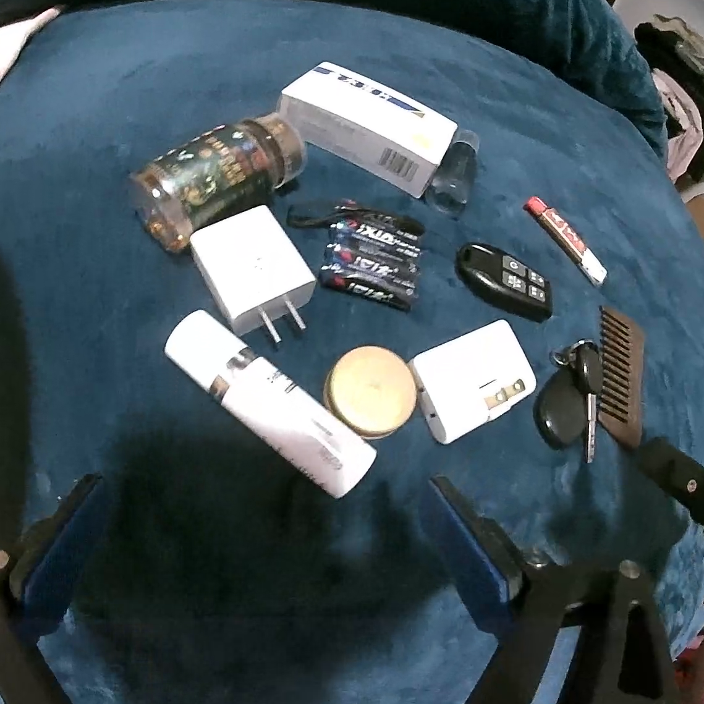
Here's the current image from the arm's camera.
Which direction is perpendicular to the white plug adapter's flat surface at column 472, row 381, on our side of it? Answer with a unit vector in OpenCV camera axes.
(0.26, -0.35, -0.90)
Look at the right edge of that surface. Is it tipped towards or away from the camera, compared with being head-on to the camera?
Away.
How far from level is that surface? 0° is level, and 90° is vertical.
0 degrees.
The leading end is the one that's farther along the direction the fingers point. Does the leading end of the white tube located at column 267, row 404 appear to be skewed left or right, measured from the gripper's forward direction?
Left.
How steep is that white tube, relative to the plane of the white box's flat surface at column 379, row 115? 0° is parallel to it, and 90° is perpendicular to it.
2 degrees.
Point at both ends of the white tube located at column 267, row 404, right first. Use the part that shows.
column 360, row 480 and column 176, row 326
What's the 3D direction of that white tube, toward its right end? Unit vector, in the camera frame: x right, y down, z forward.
(0.78, 0.63, -0.01)
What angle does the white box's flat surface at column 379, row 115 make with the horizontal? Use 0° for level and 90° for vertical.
3 degrees.
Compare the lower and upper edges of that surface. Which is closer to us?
Lower.
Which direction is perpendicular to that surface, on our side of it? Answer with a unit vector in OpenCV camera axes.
(0.28, -0.31, -0.91)
